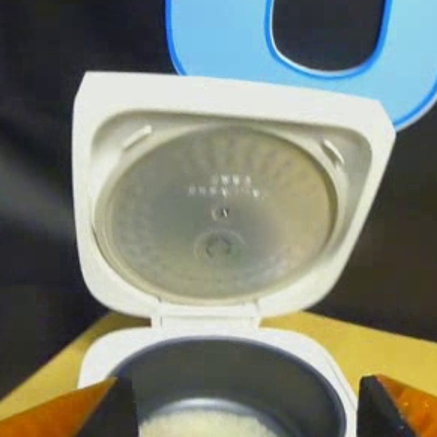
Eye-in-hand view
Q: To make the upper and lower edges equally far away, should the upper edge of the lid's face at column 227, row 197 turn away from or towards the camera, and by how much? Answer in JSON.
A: {"turn": "away", "degrees": 35}
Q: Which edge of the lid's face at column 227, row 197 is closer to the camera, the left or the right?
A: left
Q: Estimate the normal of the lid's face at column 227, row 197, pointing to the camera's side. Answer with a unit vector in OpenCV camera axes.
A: (0.12, 0.60, -0.79)
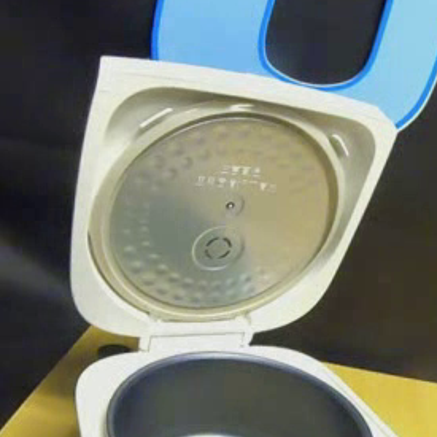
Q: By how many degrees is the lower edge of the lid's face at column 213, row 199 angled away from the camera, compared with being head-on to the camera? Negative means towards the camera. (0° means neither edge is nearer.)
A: 26
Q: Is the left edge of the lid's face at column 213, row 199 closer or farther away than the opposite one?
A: closer
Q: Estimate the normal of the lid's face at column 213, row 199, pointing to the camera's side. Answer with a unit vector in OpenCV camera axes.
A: (0.31, 0.46, -0.83)
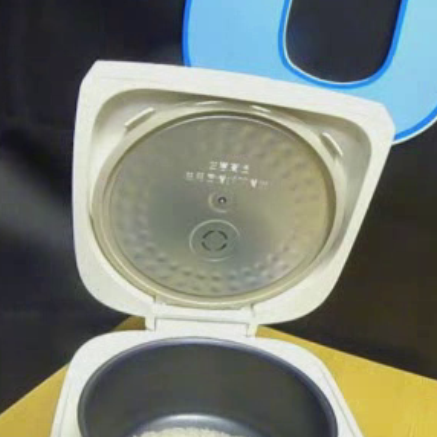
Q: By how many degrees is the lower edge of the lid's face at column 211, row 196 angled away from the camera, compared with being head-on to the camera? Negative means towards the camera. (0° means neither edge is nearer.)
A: 27
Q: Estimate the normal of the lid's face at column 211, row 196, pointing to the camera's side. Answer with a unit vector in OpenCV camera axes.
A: (0.06, 0.49, -0.87)
